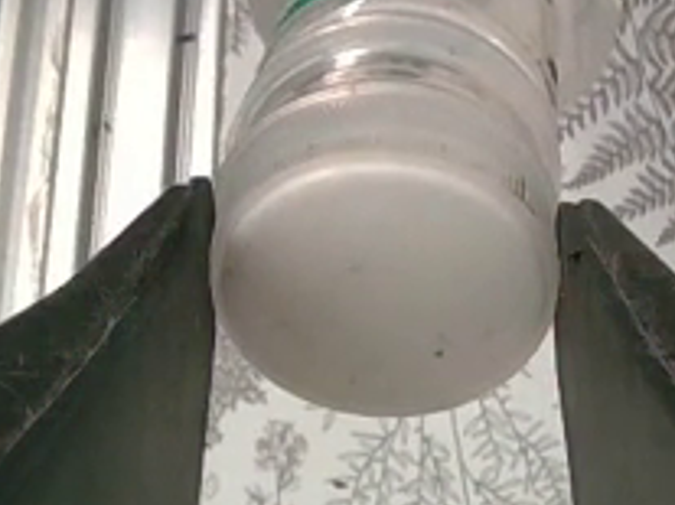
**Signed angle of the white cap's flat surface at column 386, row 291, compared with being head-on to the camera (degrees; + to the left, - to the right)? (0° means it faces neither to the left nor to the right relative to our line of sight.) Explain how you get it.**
Normal (right, down, forward): x=-0.06, y=0.60, z=-0.80
Result: 2

